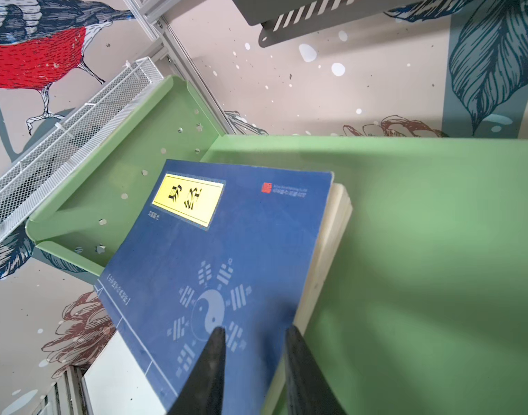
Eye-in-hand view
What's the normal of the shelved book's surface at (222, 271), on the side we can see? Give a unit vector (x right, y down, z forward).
(-0.52, -0.42, -0.74)
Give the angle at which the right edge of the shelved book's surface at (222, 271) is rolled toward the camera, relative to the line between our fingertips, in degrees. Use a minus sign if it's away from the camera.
34
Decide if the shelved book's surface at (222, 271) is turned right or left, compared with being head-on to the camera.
left
